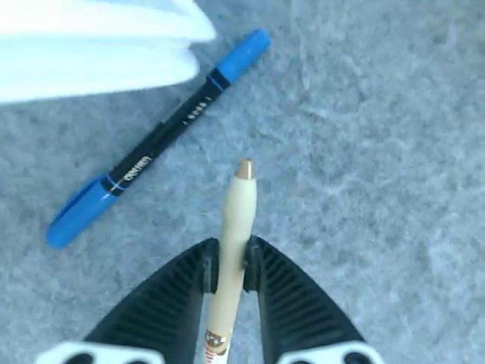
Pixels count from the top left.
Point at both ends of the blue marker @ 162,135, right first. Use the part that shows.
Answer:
267,34 and 49,244
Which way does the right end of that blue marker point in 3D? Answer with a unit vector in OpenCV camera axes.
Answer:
x=0.74, y=-0.66, z=-0.16
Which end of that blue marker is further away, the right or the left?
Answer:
Left.
